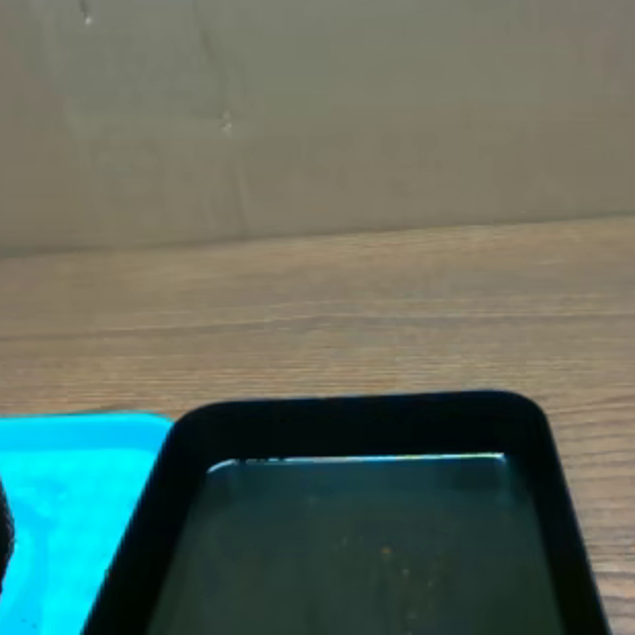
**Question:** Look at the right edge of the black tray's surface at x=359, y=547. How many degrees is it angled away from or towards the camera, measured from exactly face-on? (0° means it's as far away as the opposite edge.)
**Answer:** towards by 7°

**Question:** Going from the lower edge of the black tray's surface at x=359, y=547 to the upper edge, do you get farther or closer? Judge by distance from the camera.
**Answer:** farther

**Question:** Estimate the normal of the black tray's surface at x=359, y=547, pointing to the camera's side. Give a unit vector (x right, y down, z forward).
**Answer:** [-0.13, -0.85, -0.51]

